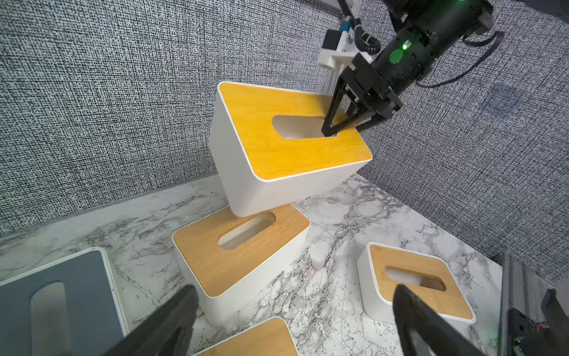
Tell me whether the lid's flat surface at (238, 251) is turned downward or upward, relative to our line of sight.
up
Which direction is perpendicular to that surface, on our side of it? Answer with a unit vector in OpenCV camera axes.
x=0.16, y=-0.80, z=-0.57
